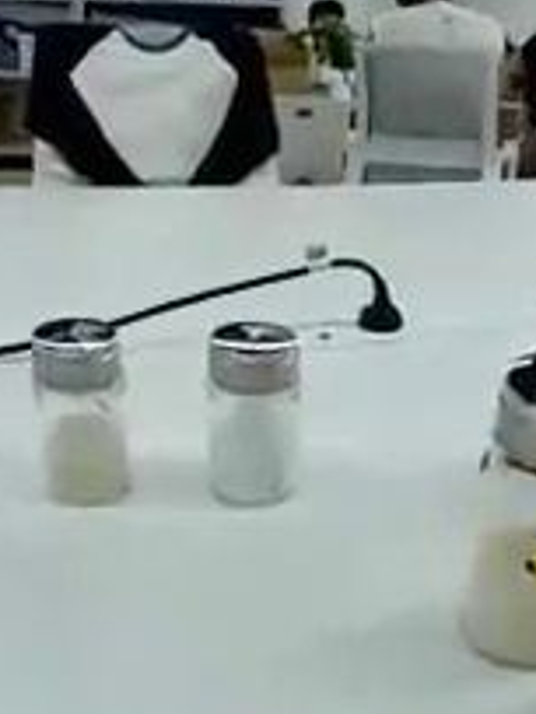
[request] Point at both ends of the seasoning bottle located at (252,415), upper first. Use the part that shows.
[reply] (253,324) and (252,506)
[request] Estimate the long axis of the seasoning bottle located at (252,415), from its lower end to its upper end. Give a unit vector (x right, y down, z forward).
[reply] [0.02, -0.92, -0.39]
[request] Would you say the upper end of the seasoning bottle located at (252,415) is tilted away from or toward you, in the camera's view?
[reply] Toward
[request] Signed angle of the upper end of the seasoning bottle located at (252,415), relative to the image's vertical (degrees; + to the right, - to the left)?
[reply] 0
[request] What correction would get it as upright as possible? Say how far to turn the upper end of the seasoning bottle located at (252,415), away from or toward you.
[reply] Turn it 2 deg toward me
